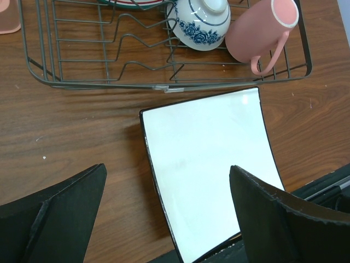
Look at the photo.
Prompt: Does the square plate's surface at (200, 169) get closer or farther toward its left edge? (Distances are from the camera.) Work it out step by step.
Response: Normal (right, down, forward): (0.39, -0.11, -0.92)
Result: closer

